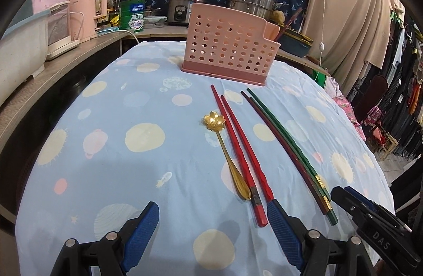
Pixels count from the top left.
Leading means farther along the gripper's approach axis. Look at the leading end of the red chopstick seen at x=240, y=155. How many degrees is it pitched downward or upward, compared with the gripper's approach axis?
38° up
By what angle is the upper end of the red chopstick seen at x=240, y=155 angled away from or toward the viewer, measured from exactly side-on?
43° away
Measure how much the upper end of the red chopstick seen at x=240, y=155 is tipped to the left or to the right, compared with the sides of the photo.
21° left
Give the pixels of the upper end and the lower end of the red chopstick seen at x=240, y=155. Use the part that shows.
x=211, y=84 and x=264, y=226
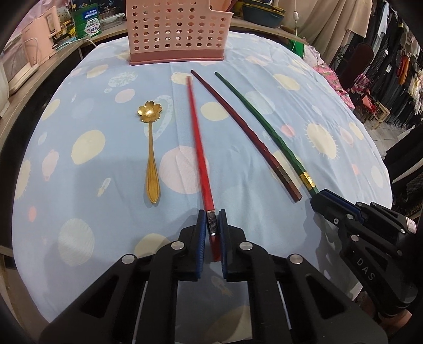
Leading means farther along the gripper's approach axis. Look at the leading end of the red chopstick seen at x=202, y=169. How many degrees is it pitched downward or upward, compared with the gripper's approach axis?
47° up
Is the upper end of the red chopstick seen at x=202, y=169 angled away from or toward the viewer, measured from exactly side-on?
Away
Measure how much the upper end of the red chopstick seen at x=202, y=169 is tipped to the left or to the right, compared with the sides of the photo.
9° left
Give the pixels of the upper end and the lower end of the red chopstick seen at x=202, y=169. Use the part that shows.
x=188, y=76 and x=219, y=261
